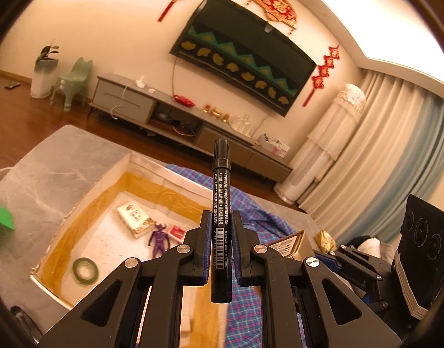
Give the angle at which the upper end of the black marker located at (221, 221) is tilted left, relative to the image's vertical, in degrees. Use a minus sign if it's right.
0

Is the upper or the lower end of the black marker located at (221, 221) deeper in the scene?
The upper end

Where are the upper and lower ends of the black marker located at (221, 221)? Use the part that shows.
(221, 138) and (221, 303)

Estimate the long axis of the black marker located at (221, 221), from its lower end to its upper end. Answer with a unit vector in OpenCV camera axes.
x=0.00, y=-0.85, z=0.53

